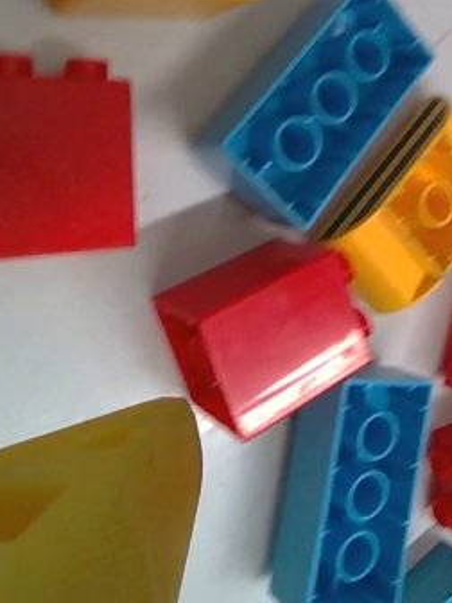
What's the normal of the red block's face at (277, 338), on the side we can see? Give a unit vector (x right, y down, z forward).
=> x=0.38, y=0.15, z=-0.91
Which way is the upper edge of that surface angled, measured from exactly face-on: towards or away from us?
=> Towards.
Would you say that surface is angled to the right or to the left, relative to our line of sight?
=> Right.
